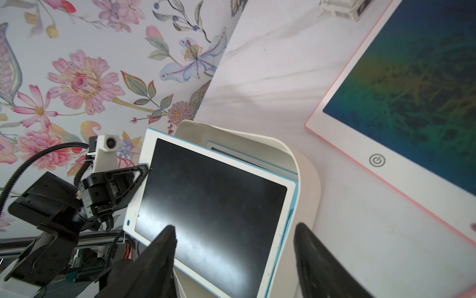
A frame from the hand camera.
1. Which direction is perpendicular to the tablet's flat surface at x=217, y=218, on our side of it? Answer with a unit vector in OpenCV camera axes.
[-0.36, -0.02, -0.93]
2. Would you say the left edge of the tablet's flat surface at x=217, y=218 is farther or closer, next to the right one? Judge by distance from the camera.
farther
